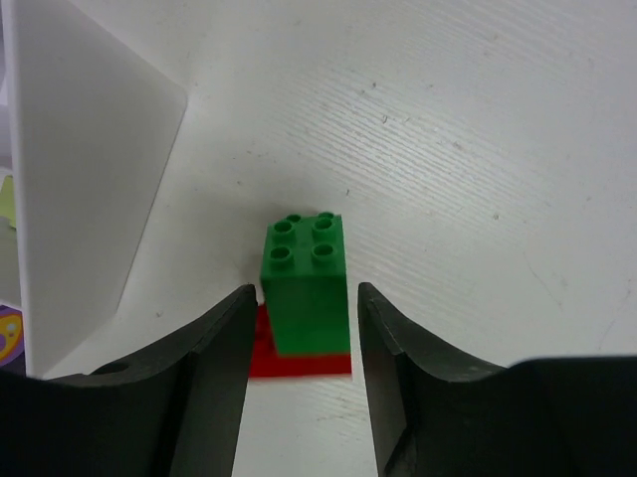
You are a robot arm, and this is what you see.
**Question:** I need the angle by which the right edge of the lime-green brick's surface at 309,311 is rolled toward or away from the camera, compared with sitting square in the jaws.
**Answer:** Away from the camera by 2°

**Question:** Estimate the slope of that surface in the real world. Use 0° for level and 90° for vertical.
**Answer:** 23°

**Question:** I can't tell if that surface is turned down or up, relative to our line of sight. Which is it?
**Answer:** Down

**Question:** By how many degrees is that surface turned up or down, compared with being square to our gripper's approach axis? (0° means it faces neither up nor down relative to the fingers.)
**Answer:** Up by 17°

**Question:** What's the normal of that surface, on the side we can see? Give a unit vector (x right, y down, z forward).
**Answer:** x=0.03, y=0.54, z=-0.84

